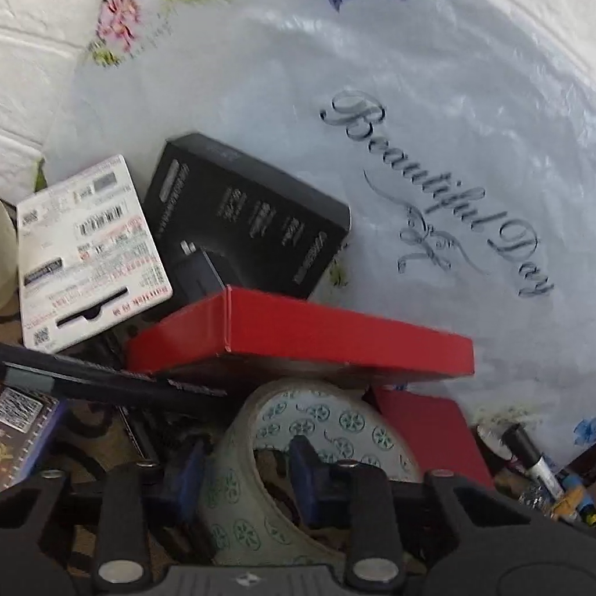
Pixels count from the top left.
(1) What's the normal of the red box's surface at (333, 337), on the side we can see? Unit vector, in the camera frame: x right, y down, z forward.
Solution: x=0.59, y=-0.20, z=-0.78
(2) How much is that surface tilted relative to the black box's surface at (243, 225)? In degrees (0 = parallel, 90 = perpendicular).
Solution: 55 deg.
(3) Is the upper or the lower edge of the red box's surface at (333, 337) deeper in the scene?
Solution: The upper edge.
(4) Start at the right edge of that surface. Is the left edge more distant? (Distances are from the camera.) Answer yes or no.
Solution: No.
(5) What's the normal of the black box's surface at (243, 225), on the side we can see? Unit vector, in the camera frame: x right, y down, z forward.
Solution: x=-0.06, y=0.45, z=-0.89
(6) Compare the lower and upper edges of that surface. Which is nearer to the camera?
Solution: The upper edge.
